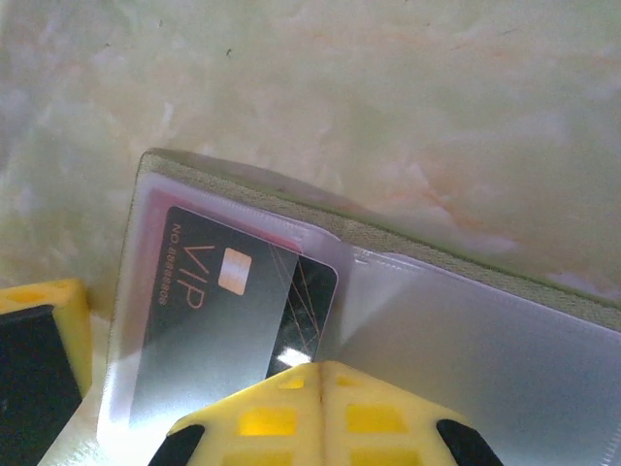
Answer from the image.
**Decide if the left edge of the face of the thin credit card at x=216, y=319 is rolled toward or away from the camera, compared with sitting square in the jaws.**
Away from the camera

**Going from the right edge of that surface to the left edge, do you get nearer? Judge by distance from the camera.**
No

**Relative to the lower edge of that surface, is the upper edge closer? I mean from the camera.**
Yes

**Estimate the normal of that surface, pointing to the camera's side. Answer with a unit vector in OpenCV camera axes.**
[-0.40, 0.09, -0.91]

